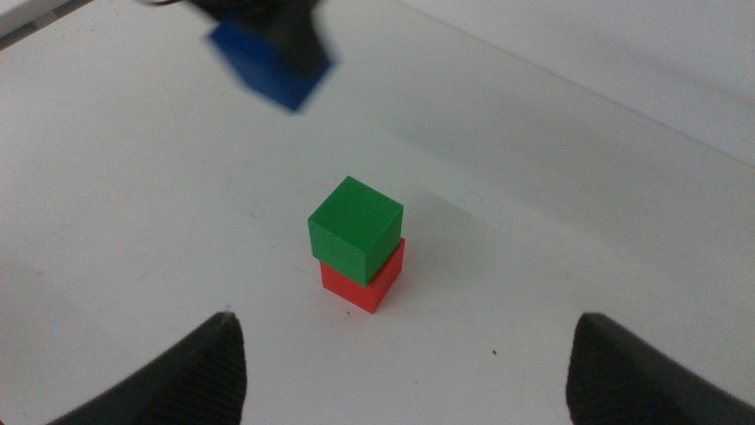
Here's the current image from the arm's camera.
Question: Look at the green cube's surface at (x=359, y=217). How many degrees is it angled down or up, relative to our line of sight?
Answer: 30° up

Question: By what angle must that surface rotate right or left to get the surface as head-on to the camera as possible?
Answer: Turn it 1° left

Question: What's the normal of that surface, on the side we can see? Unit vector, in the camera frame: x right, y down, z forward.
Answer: x=0.04, y=-0.51, z=-0.86

